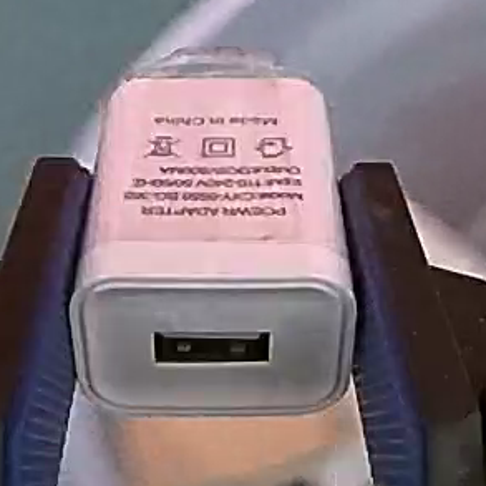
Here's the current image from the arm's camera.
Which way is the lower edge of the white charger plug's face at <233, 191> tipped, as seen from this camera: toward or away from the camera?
Toward the camera.
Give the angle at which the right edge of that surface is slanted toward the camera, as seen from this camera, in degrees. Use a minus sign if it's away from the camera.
2
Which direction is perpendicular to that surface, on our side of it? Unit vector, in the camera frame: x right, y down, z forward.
x=-0.02, y=-0.73, z=-0.69
